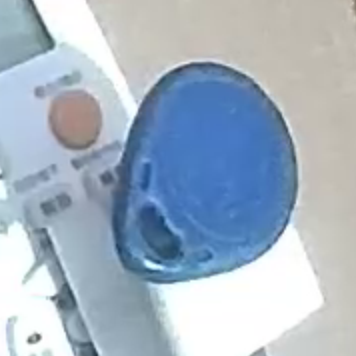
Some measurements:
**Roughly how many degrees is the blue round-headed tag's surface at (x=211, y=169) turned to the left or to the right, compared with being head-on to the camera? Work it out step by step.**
Normal (right, down, forward): x=0.47, y=-0.31, z=-0.83
Result: 31° right.

